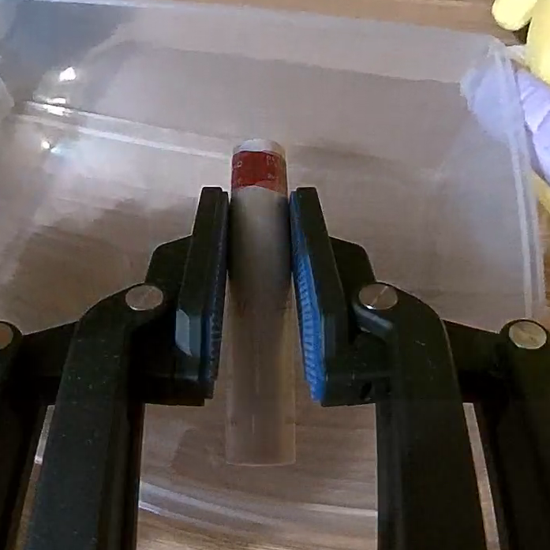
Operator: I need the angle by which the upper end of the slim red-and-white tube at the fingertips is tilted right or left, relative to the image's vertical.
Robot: 0 degrees.
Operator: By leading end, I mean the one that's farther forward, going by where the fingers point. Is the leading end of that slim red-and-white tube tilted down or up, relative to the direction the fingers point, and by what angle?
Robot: 37 degrees up.
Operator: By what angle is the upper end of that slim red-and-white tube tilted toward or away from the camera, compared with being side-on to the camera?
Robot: 13 degrees away.
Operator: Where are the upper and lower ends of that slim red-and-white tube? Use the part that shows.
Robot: <258, 140> and <261, 465>
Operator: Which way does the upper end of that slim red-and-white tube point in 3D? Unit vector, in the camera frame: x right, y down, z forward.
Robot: (-0.02, -0.96, 0.27)
